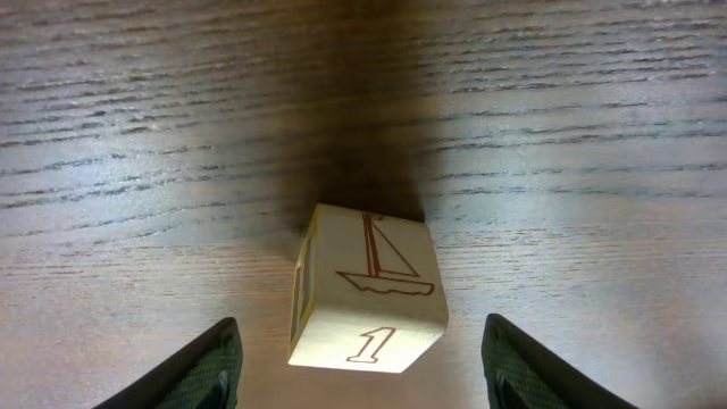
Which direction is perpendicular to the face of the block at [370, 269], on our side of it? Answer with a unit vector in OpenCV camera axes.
x=0.35, y=-0.68, z=-0.64
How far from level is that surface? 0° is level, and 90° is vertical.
88 degrees.
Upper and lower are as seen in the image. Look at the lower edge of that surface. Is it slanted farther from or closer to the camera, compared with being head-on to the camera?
Closer.
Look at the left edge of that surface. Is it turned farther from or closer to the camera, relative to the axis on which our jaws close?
Closer.
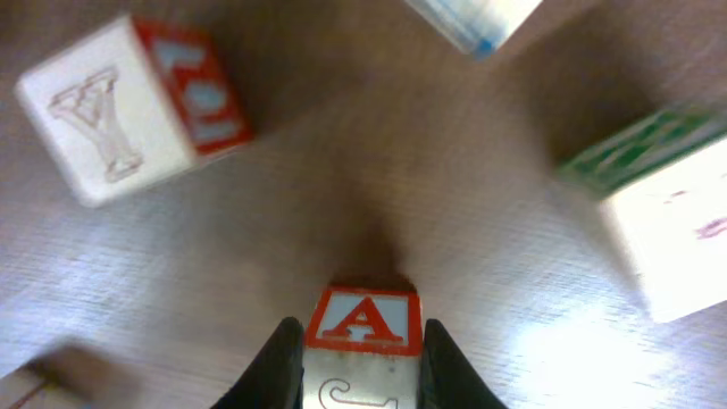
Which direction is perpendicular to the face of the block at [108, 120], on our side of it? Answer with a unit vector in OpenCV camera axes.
x=-0.11, y=0.32, z=-0.94
